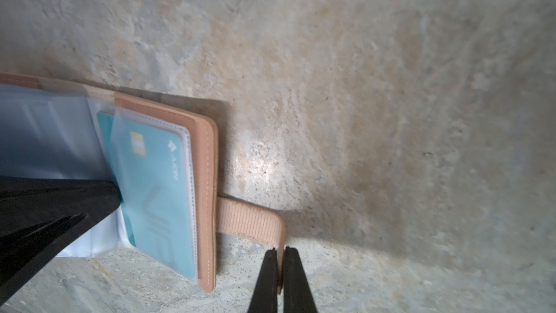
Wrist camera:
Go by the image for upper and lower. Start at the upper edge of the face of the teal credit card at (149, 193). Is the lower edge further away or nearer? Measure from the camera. Further away.
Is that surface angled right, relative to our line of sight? No.
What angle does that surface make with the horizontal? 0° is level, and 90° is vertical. 1°.
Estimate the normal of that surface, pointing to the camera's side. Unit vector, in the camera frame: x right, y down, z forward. (-0.27, 0.40, -0.87)
